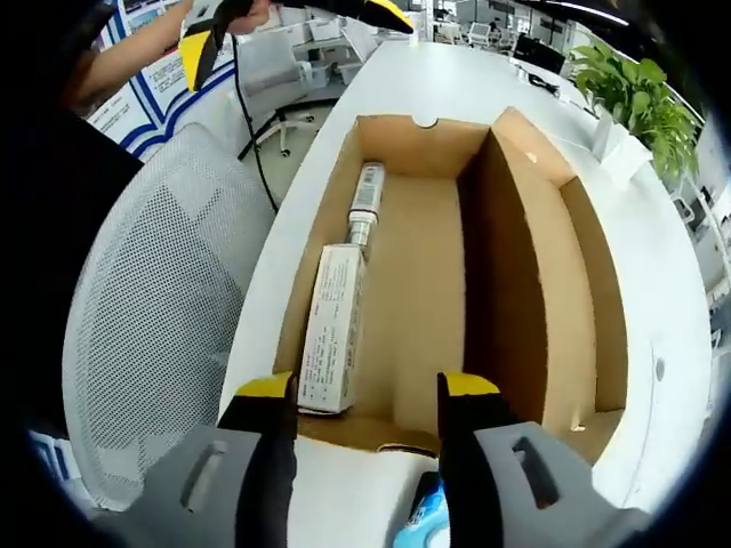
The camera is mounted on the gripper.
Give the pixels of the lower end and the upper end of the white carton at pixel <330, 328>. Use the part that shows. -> <321, 412> and <342, 243>
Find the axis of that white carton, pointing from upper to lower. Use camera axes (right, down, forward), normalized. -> x=-0.08, y=0.91, z=-0.41
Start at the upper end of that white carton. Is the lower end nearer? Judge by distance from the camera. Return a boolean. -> true
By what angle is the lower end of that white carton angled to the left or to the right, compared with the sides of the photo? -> left by 7°
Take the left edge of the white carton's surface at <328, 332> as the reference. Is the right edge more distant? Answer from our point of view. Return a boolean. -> false
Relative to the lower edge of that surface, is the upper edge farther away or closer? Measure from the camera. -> farther away
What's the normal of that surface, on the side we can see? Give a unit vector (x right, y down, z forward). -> x=-0.07, y=-0.44, z=-0.90
